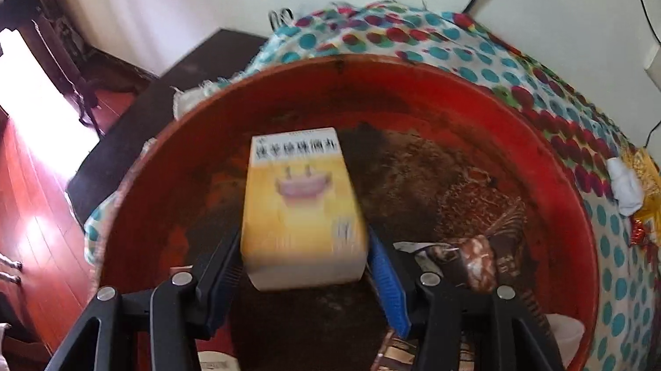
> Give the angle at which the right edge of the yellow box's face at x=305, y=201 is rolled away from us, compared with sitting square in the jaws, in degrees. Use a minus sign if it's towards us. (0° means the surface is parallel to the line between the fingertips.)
0
